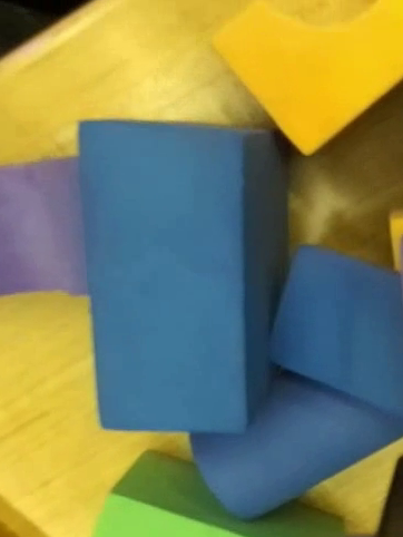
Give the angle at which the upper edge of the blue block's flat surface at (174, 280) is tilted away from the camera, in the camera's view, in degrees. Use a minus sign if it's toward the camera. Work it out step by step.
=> Normal (right, down, forward): (-0.24, 0.11, -0.96)
Result: -7
